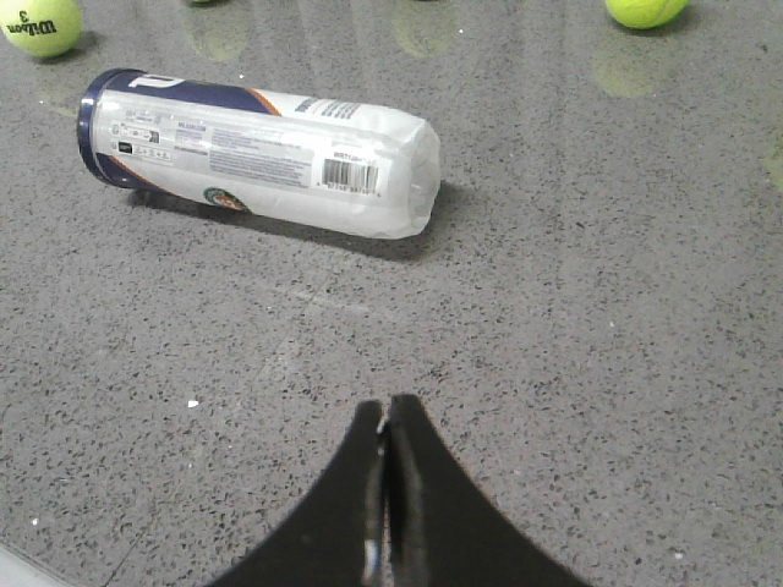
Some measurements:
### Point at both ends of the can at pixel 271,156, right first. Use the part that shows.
438,190 and 78,116

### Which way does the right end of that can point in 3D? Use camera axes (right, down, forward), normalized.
(0.92, 0.25, -0.31)

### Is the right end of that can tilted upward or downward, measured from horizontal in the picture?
downward

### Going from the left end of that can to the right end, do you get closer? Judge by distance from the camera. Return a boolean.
true

